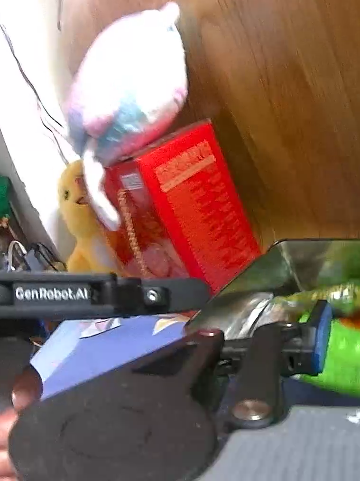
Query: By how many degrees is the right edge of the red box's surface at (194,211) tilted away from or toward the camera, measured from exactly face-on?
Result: away from the camera by 33°
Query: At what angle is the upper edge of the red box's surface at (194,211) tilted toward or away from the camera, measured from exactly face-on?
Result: 0°
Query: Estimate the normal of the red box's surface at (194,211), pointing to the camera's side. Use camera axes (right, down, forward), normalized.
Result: [0.51, 0.05, -0.86]
